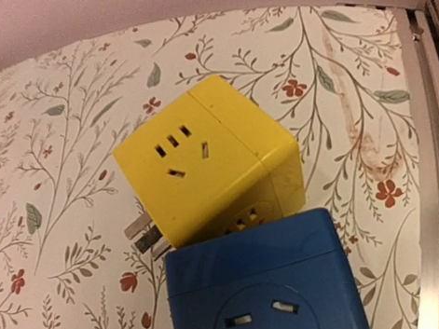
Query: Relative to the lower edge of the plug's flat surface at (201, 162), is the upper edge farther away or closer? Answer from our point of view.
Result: farther away
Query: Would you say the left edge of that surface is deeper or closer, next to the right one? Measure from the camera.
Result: deeper
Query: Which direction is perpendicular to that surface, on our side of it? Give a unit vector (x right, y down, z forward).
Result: x=-0.29, y=-0.51, z=-0.81
